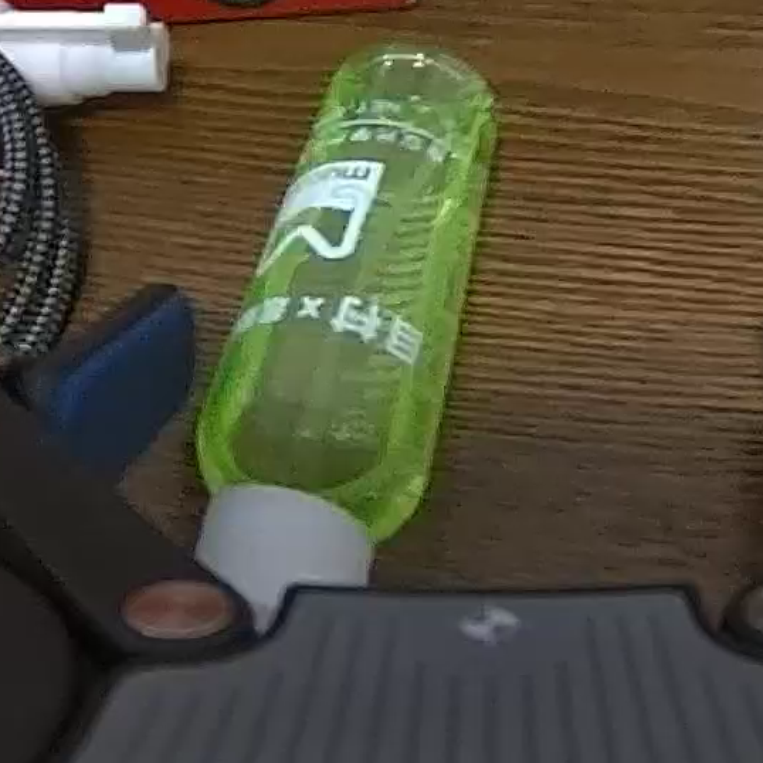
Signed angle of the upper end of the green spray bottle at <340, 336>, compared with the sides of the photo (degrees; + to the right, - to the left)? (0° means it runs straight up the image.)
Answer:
16
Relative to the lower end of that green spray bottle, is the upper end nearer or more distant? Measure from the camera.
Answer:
More distant
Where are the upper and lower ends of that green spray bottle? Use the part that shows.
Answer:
<423, 47> and <262, 625>
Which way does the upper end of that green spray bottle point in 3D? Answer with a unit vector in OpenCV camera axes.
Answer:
(0.21, -0.85, 0.48)
